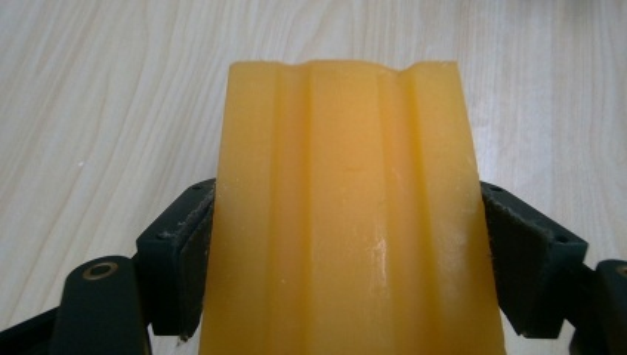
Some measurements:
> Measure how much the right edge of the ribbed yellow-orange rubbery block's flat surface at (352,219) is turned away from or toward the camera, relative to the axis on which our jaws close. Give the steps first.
Normal (right, down, forward): x=-0.01, y=-0.29, z=-0.96
Line between the fingertips: x=1.00, y=0.00, z=0.00
Result: 1° toward the camera.
